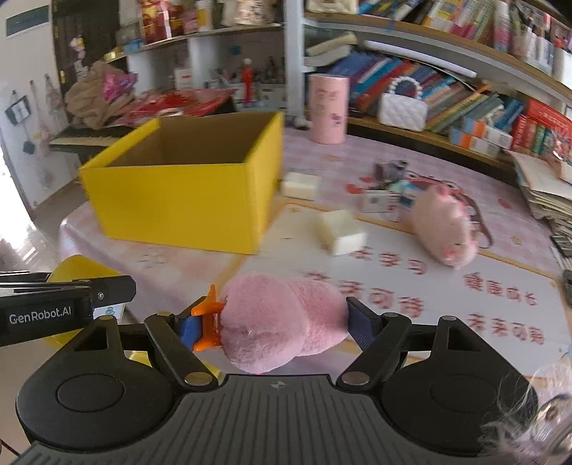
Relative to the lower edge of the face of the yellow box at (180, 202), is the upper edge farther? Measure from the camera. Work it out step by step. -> Normal (right, down, forward): (-0.10, 0.64, -0.76)
Result: nope
